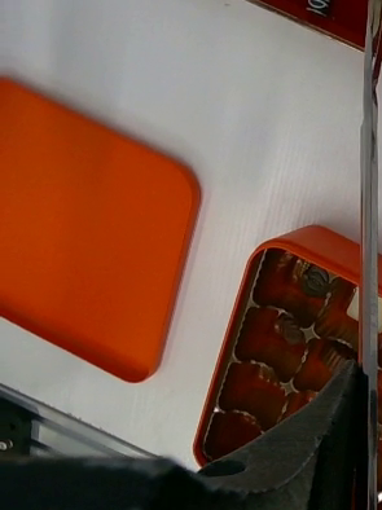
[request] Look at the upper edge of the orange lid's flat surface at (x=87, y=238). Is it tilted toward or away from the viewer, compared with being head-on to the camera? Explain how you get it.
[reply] Normal (right, down, forward): (-0.58, 0.23, -0.78)
Result: toward the viewer
